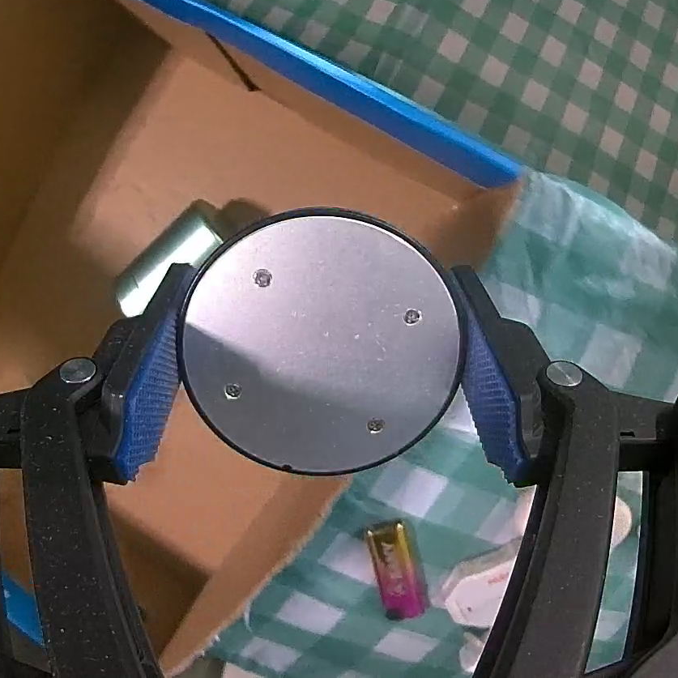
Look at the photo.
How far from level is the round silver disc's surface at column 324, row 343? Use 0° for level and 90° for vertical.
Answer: 6°
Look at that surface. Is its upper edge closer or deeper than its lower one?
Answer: Closer
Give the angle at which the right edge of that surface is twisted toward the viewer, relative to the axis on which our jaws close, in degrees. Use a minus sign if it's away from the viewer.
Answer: 1
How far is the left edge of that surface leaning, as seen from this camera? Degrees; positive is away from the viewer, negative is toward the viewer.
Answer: 0
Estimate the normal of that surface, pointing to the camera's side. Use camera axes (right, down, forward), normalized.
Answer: (0.02, 0.17, -0.98)
